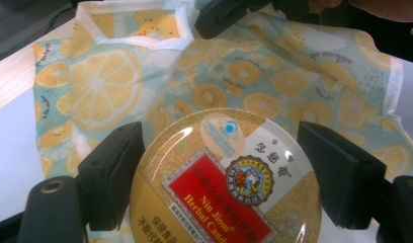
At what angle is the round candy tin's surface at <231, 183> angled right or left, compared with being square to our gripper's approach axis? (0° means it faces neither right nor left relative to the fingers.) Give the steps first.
Normal (right, down, forward): [0.03, -0.21, -0.98]
Fingers: [-0.03, -0.30, 0.95]
Result: 0 degrees.
